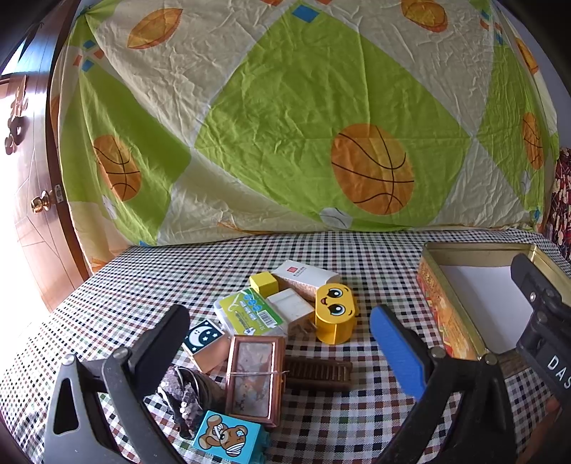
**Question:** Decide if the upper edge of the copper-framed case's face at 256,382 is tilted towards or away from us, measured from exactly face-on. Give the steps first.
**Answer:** Normal (right, down, forward): [-0.20, -0.78, -0.60]
Result: away

